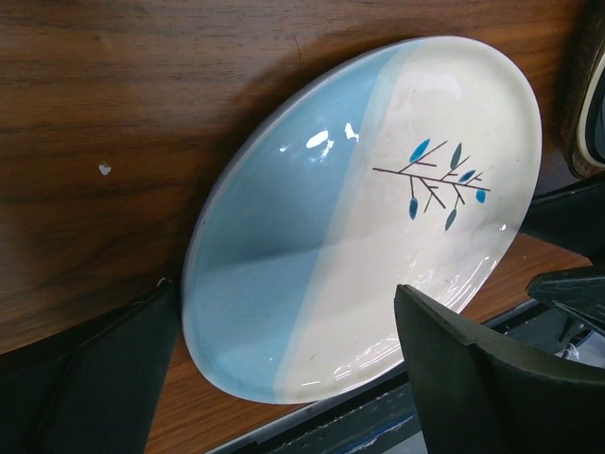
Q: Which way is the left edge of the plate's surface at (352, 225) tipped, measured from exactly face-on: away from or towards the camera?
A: Towards.
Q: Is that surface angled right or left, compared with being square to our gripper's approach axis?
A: Right.
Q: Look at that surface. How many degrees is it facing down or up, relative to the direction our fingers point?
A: Up by 14°.
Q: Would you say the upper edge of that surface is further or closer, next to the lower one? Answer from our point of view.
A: Closer.
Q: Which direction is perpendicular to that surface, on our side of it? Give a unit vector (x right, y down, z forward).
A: [0.45, 0.50, -0.74]
